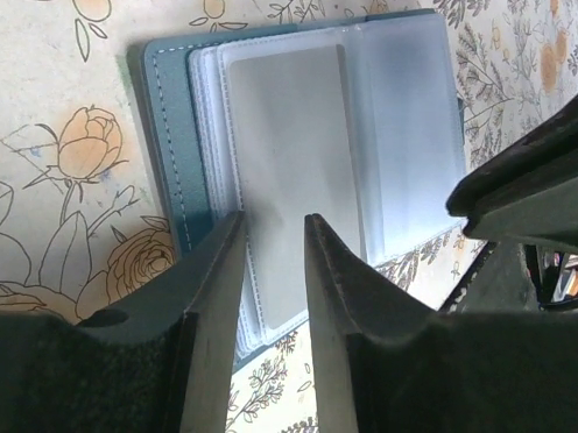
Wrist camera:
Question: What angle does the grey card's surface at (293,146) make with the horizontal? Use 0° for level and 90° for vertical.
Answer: 3°

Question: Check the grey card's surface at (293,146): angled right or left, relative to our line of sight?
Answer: right

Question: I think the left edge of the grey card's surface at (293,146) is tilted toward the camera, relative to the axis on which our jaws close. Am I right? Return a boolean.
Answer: true

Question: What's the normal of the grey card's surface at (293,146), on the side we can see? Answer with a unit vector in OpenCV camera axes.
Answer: x=0.70, y=0.09, z=-0.71

